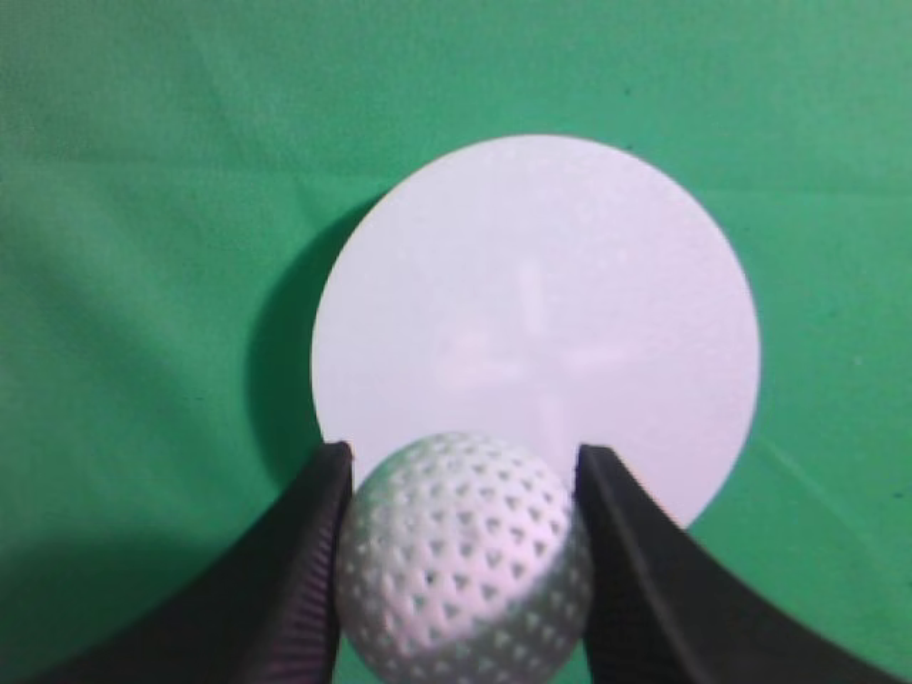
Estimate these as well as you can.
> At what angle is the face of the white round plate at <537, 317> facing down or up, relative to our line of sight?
4° down
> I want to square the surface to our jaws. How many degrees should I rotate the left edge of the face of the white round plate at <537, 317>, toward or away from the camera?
turn it 2° away from the camera
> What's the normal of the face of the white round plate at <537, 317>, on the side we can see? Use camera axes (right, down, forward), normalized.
[0.03, 0.10, -0.99]
